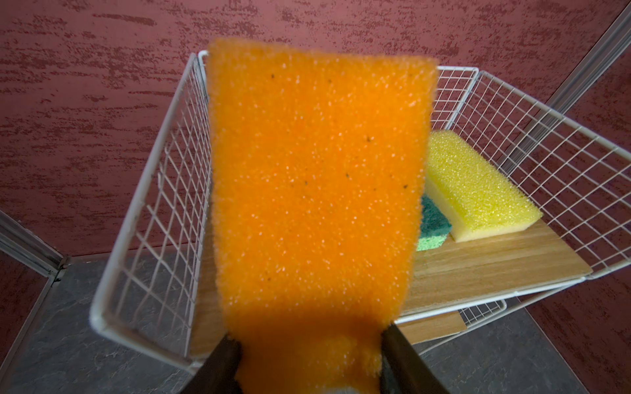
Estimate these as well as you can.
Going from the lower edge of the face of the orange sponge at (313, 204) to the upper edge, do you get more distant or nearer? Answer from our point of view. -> nearer
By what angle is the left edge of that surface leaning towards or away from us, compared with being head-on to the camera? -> towards us by 5 deg
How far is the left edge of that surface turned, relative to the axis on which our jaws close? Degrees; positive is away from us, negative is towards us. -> -4
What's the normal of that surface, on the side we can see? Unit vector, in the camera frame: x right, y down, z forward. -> (0.09, 0.18, -0.98)
